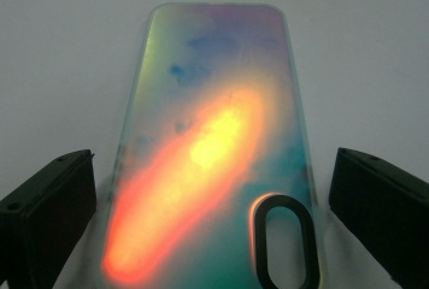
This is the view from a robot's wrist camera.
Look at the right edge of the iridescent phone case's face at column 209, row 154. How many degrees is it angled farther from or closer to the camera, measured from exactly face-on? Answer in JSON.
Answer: {"direction": "farther", "degrees": 5}
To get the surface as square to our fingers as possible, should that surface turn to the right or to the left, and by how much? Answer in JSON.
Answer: {"turn": "right", "degrees": 1}
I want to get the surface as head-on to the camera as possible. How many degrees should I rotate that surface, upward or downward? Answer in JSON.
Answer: {"turn": "down", "degrees": 25}
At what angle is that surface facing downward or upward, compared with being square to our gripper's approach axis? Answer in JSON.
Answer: {"direction": "up", "degrees": 45}
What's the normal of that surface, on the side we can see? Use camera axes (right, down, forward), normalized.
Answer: (0.09, -0.46, -0.88)
